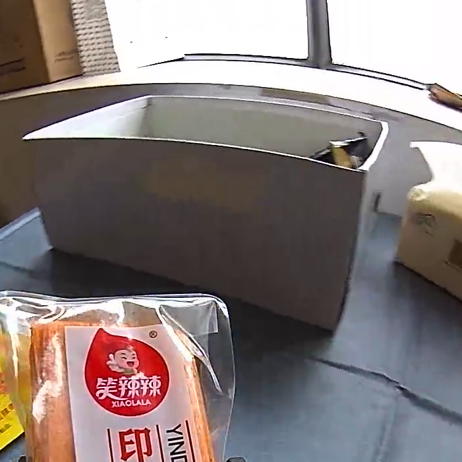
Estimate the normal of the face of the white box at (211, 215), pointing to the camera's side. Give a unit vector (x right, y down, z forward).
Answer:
x=-0.41, y=0.40, z=-0.82
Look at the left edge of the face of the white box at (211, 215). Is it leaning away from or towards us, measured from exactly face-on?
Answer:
Away
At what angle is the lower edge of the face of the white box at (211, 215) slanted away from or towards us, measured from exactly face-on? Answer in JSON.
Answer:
{"direction": "away", "degrees": 25}
